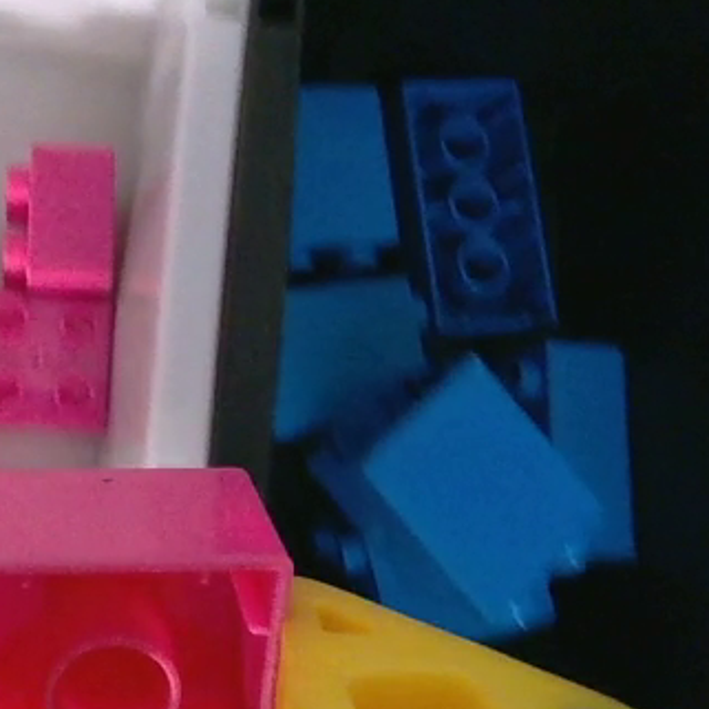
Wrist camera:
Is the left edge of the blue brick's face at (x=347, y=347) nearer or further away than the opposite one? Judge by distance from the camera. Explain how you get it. Normal (right, down, forward): x=0.39, y=-0.11, z=-0.91
Result: nearer
